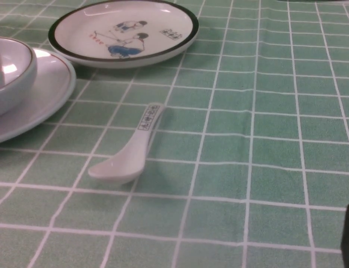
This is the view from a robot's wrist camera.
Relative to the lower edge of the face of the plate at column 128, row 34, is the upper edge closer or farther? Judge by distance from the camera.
Farther
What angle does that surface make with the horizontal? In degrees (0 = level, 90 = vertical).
1°
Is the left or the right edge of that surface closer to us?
The right edge
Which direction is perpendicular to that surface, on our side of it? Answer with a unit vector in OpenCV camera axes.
(-0.11, -0.73, -0.68)
